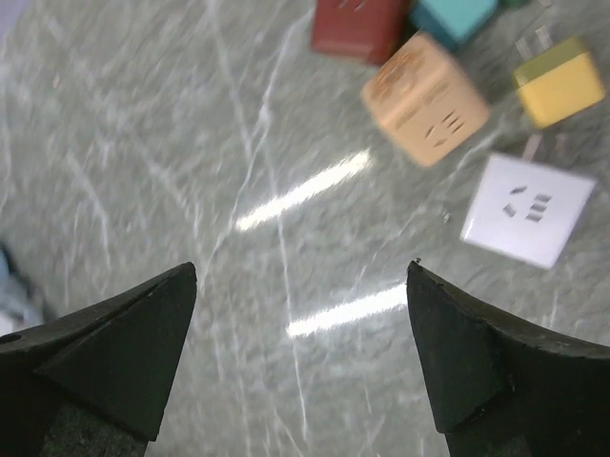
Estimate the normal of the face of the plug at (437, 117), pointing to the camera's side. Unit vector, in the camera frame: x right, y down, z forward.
(0.11, 0.69, -0.72)
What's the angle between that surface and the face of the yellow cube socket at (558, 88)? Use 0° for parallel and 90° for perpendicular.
40°
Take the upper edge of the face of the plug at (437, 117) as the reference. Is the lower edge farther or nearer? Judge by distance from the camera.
Farther
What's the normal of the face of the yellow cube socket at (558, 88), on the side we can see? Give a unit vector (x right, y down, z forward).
(-0.41, 0.26, -0.87)
